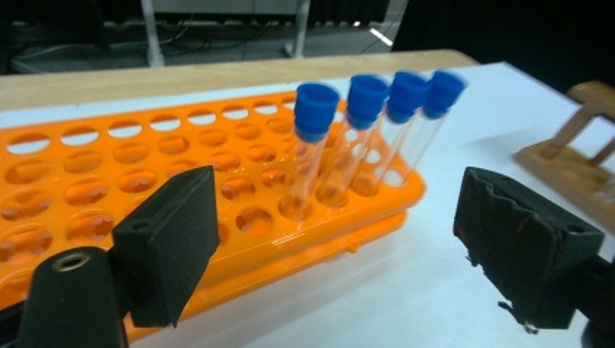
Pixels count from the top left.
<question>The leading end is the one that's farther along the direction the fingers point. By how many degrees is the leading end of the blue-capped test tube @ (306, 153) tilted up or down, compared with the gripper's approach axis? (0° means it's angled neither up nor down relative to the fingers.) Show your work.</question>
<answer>Ends: lower (292, 219); upper (321, 84)
Axis, upper to lower (right, down, forward): x=-0.15, y=0.64, z=0.75
Fingers: x=0.00, y=-0.30, z=0.95
Result: Down by 58°</answer>
